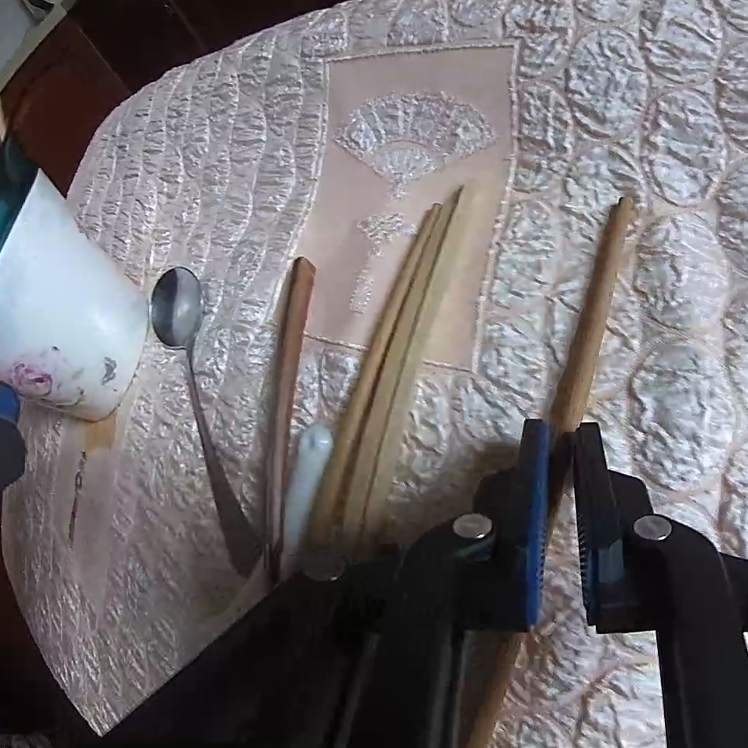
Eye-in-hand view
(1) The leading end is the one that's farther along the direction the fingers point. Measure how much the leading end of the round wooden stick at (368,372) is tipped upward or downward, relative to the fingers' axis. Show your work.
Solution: Ends: upper (436,203); lower (314,545)
Axis, lower to upper (right, down, forward): (0.34, -0.92, 0.16)
Fingers: (0.35, -0.38, 0.86)
Result: upward by 51 degrees
